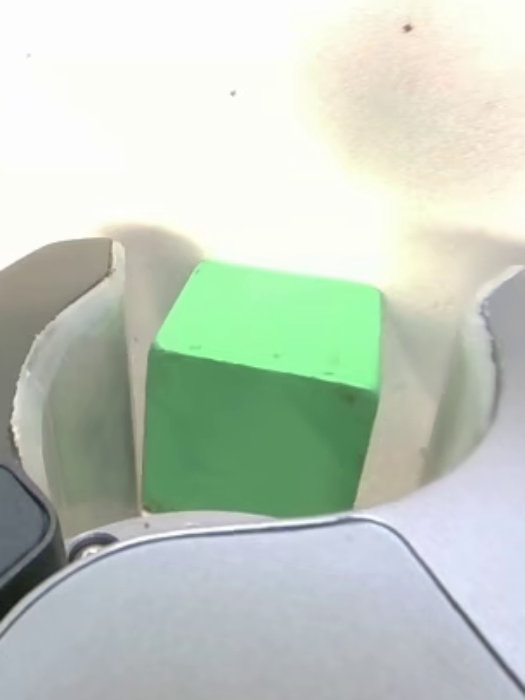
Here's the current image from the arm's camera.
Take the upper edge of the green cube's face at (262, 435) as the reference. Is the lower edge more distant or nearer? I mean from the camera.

more distant

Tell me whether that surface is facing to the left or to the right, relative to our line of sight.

left

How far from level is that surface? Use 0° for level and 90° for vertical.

1°

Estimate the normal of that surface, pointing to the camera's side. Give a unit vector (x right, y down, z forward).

(-0.14, 0.49, -0.86)

